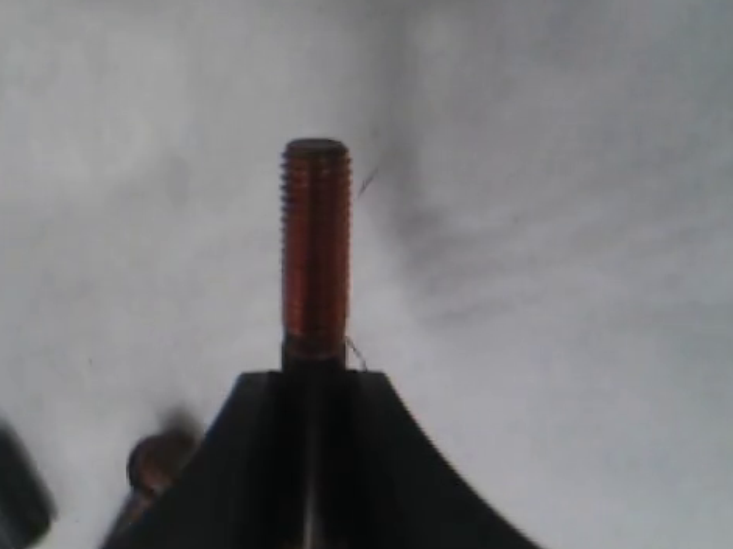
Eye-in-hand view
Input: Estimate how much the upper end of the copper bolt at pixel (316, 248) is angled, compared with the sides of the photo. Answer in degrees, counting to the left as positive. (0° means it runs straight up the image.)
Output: -1
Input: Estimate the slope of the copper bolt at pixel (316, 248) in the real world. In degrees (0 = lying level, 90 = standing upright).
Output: 12 degrees
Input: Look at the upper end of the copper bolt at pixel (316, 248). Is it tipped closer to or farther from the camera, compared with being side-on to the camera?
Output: closer
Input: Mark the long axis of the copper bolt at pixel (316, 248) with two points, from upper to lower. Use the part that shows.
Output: (318, 139) and (315, 360)
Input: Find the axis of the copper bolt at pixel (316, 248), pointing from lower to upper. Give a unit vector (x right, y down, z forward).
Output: (0.03, -0.98, -0.22)
